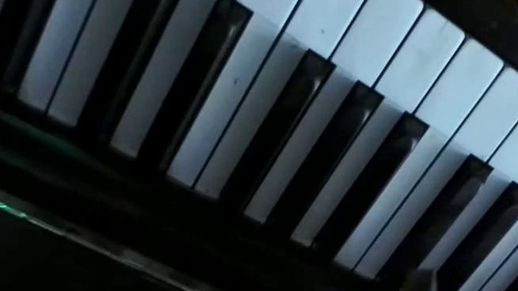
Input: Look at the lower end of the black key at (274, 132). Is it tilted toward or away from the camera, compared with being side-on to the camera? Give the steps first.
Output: Ends: lower (228, 208); upper (320, 56)
Axis, upper to lower (right, down, forward): x=-0.44, y=0.76, z=0.48
Result: away
